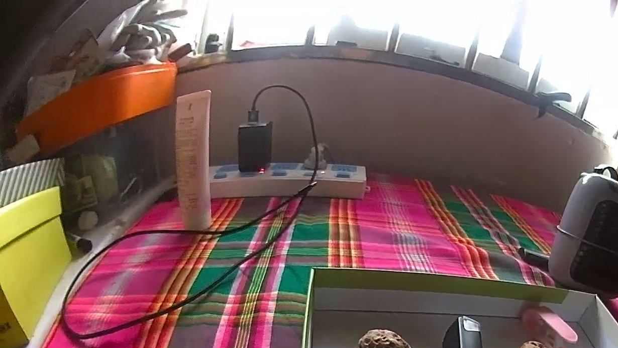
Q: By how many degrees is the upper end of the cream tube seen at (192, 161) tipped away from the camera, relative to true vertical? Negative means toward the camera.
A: 4
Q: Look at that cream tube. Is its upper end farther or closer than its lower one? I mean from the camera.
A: closer
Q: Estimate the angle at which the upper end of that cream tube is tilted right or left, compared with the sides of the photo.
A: 0 degrees
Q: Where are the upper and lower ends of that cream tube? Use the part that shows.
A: (196, 91) and (196, 231)
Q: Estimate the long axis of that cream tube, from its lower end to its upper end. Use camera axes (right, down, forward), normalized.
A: [0.07, -0.98, -0.21]
